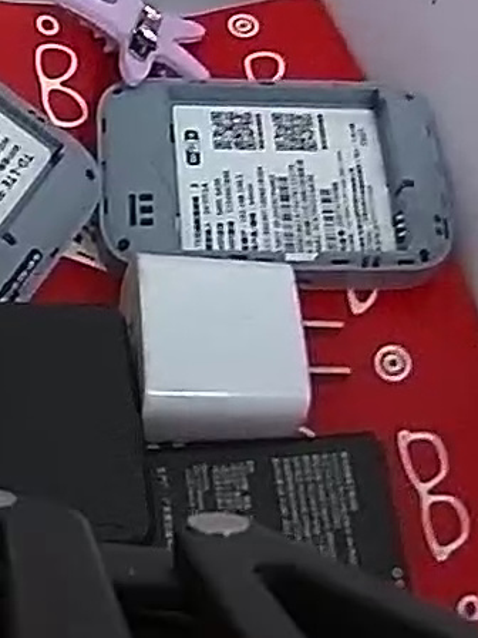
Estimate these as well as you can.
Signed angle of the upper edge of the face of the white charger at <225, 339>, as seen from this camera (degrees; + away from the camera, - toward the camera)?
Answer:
30
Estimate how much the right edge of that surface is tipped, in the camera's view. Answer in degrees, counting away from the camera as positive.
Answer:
20
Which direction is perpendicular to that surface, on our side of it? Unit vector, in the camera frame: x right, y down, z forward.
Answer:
(0.31, -0.49, -0.82)
